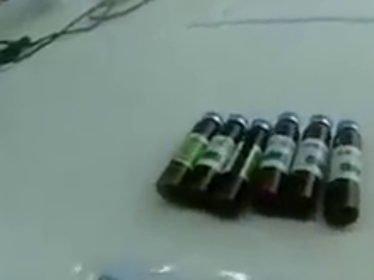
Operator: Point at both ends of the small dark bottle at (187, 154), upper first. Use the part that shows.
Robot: (215, 112) and (160, 195)
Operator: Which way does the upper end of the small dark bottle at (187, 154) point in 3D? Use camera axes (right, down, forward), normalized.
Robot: (0.48, -0.69, 0.55)
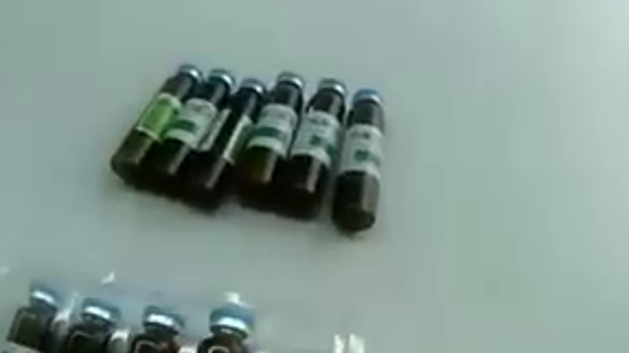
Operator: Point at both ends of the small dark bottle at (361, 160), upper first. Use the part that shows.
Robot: (369, 89) and (350, 232)
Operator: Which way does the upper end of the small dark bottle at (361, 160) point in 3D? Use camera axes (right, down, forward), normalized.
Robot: (0.17, -0.81, 0.56)
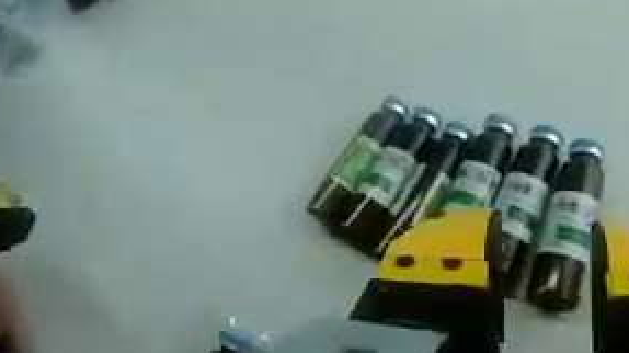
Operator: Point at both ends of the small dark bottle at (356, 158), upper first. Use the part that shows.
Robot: (398, 99) and (316, 217)
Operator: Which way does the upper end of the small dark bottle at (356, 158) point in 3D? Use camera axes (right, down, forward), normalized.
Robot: (0.59, -0.79, 0.17)
